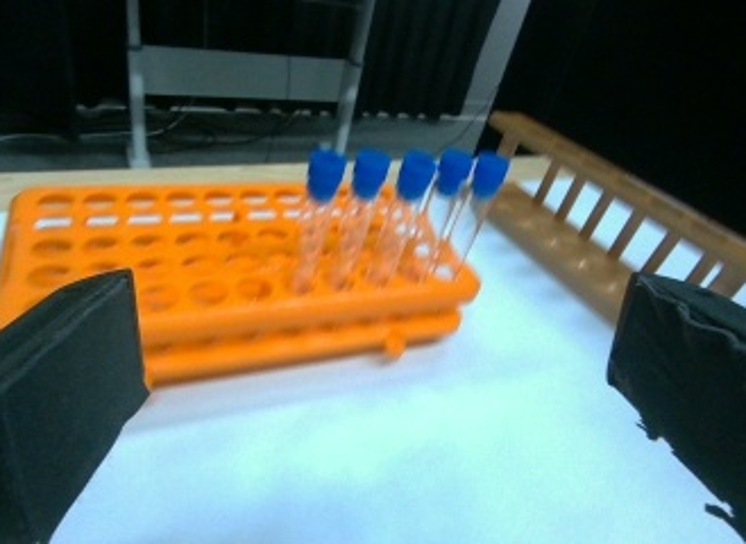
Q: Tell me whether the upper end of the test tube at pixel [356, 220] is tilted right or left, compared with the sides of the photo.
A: Right
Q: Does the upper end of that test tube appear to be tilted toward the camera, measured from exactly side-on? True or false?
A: True
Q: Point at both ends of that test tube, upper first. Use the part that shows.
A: [375, 150] and [338, 288]
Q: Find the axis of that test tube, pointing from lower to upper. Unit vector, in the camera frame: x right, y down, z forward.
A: [0.24, -0.78, -0.58]
